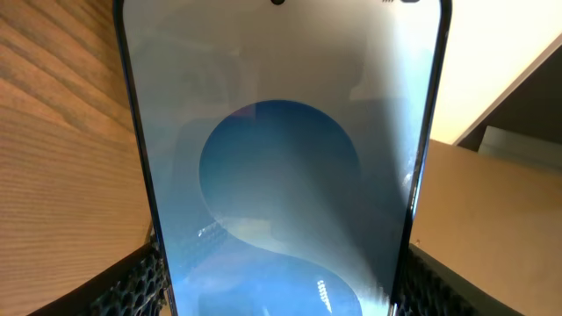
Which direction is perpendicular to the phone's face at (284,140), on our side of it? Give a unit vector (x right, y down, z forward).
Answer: [-0.03, 0.31, -0.95]
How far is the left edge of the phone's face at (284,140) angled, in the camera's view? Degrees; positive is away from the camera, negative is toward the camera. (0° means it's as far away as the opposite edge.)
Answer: 1
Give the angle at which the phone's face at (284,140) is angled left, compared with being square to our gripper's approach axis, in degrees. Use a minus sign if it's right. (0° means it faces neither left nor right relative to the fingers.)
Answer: 1
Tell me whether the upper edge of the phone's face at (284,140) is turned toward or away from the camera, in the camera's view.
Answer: toward the camera
